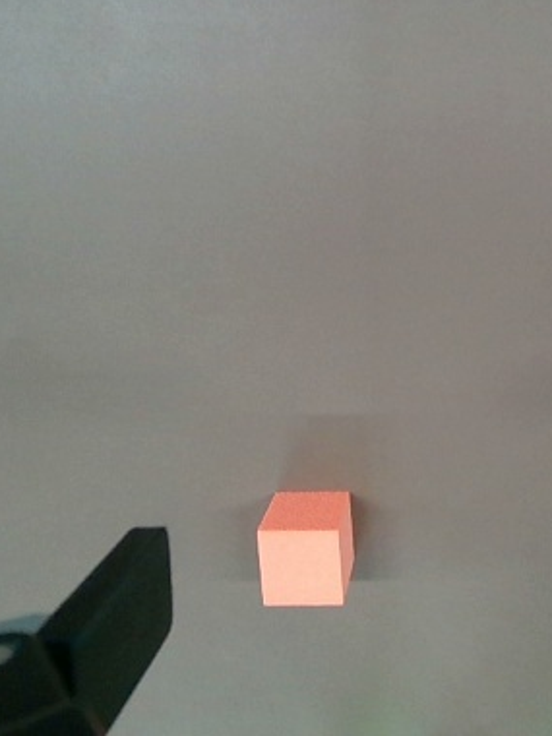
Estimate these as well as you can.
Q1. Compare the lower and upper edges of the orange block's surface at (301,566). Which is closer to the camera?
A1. Upper

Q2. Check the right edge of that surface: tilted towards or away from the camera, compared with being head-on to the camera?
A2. Towards

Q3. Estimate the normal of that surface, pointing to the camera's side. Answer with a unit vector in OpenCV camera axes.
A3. x=-0.22, y=0.31, z=-0.92

